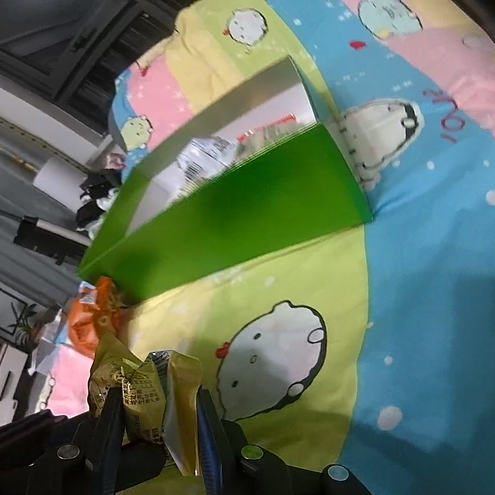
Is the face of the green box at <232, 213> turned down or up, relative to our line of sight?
down
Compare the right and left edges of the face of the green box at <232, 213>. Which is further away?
the left edge
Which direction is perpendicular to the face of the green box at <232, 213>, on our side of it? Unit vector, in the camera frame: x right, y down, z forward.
(-0.09, 0.76, -0.65)
